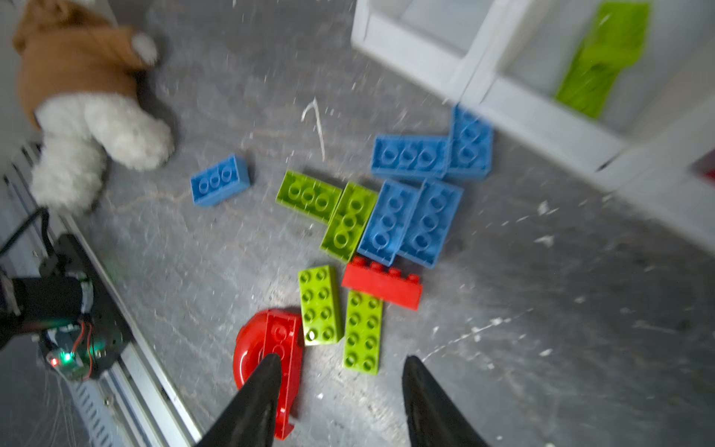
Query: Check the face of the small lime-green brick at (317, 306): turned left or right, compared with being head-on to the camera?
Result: Left
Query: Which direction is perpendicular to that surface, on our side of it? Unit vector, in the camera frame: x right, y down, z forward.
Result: [-0.22, -0.16, -0.96]
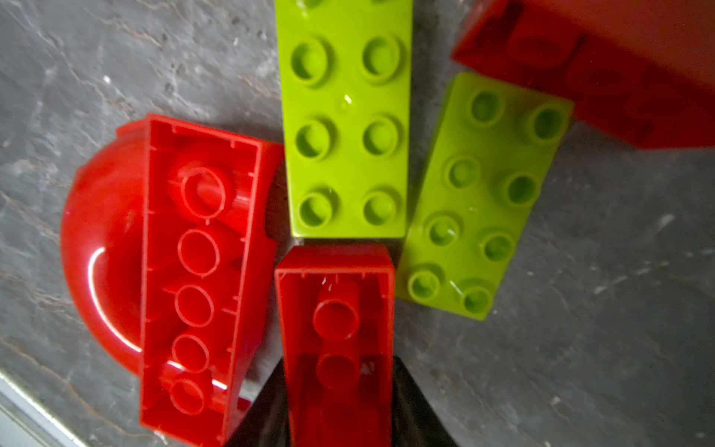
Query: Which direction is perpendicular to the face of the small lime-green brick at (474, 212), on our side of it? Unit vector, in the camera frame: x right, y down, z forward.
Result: [-0.02, 0.23, -0.97]
